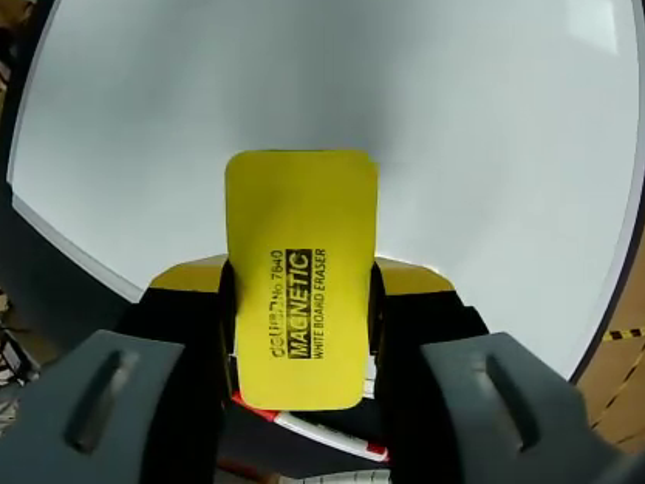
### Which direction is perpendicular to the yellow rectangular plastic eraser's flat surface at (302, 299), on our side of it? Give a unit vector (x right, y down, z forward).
x=0.06, y=0.23, z=-0.97

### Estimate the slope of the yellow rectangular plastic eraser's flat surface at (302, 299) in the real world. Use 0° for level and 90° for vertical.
10 degrees

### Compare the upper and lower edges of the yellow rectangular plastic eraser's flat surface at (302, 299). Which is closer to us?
upper

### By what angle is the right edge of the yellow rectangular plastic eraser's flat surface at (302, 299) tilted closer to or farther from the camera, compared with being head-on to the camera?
0 degrees

